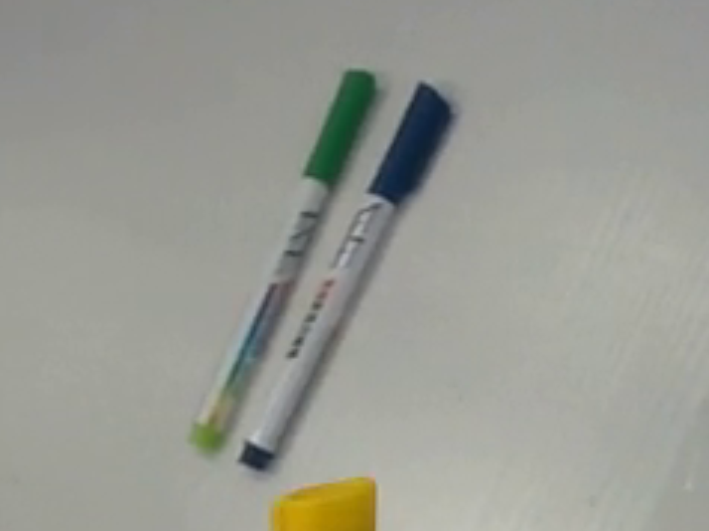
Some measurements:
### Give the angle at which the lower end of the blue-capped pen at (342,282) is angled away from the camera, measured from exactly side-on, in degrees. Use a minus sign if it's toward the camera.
-9

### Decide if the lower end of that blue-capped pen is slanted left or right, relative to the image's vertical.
left

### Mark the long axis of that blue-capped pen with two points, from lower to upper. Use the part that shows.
(251,466) and (438,92)

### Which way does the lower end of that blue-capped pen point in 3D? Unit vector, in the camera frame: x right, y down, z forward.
[-0.44, 0.88, -0.17]

